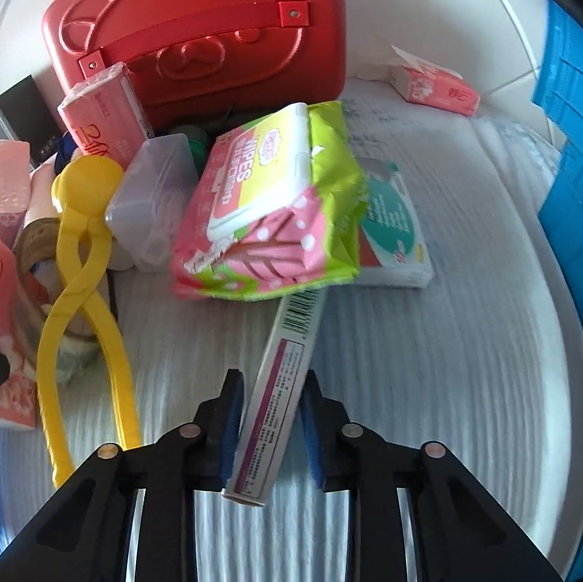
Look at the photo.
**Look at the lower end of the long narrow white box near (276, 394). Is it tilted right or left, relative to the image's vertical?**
left

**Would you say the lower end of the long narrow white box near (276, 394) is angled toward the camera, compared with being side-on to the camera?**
yep

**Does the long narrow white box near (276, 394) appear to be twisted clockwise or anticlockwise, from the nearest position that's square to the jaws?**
clockwise

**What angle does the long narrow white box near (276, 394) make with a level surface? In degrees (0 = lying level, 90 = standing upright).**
1°

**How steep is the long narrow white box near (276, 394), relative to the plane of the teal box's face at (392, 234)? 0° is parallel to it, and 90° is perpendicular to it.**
1°

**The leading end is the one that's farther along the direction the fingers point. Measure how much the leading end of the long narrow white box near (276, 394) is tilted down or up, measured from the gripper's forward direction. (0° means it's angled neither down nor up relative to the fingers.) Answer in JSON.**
{"direction": "up", "degrees": 50}

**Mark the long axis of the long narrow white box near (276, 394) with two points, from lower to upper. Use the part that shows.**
(243, 504) and (307, 283)

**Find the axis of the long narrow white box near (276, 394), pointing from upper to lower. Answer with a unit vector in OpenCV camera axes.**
[-0.24, 0.84, -0.48]

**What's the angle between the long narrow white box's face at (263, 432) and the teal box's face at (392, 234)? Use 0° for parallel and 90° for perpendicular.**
7°

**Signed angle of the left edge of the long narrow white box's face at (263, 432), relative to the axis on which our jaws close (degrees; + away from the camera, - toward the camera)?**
-4

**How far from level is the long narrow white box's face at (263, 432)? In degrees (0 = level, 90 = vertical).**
10°

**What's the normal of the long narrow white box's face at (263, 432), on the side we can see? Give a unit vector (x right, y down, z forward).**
[0.14, -0.48, -0.87]

